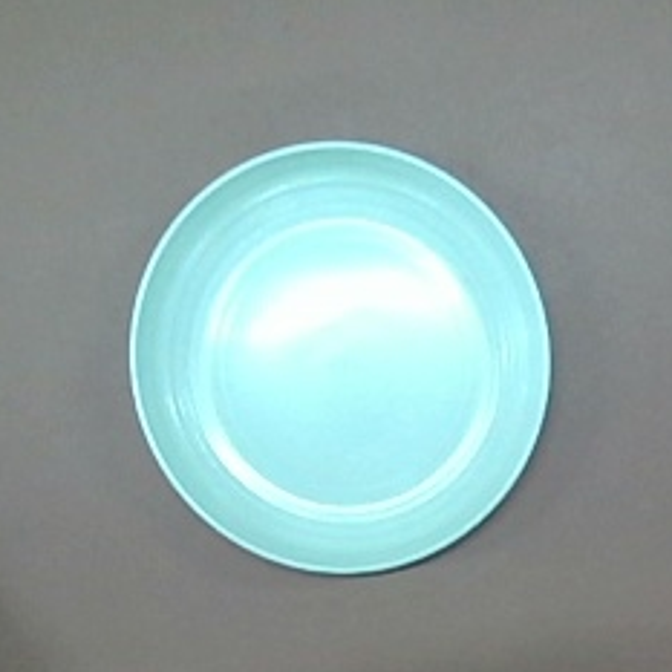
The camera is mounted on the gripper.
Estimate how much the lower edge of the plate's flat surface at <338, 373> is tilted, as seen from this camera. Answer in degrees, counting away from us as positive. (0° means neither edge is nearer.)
-4
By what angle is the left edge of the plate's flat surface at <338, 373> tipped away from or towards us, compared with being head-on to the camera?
away by 5 degrees
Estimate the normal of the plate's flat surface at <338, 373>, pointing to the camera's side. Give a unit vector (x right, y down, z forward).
x=-0.09, y=-0.09, z=-0.99
